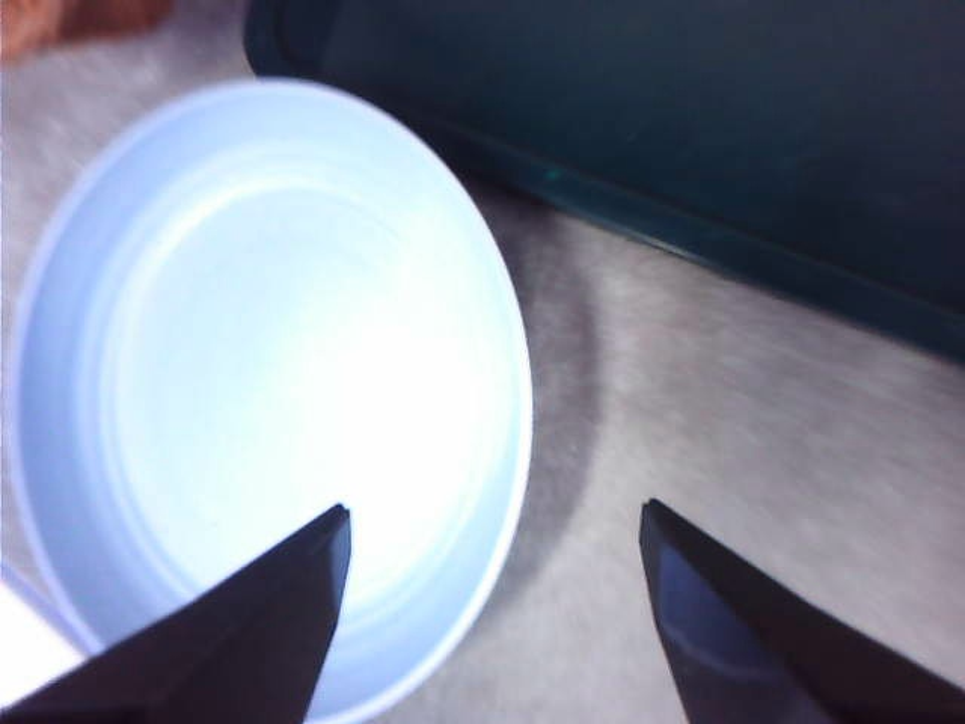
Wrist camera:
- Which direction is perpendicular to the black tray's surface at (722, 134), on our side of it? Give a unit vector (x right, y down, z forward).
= [-0.38, -0.04, -0.93]
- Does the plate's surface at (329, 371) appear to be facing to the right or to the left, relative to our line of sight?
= left
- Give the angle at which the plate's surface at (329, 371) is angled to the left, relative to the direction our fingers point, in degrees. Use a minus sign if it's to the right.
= 23
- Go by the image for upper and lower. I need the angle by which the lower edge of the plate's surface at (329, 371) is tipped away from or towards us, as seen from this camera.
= 1 degree towards
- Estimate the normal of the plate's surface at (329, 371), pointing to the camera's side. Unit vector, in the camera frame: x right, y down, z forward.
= [-0.37, -0.03, -0.93]
